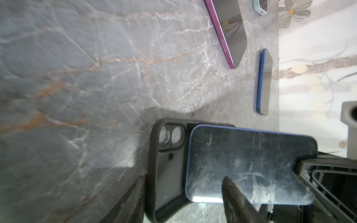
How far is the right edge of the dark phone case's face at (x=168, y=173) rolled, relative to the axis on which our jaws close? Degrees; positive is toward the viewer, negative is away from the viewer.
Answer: -45
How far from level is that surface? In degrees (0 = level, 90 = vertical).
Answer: 2 degrees
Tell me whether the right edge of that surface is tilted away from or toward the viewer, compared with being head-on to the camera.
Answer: Away
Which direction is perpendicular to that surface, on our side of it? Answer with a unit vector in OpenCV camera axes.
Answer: x=0.69, y=0.03, z=-0.72
